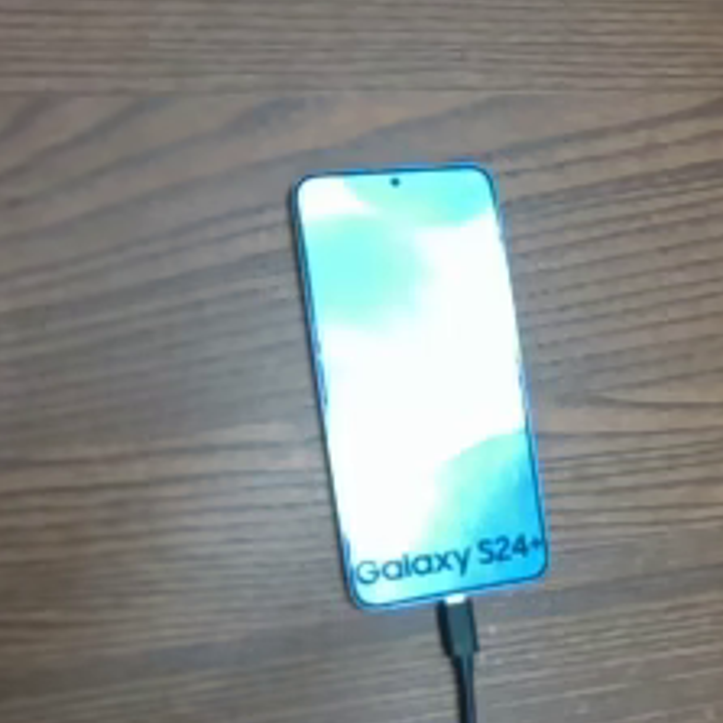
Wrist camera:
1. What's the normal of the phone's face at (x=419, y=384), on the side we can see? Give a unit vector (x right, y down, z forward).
[0.13, -0.14, -0.98]
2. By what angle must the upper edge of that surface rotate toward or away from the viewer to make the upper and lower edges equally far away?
turn it toward the viewer by 7 deg
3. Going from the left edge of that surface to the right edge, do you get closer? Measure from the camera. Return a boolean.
false
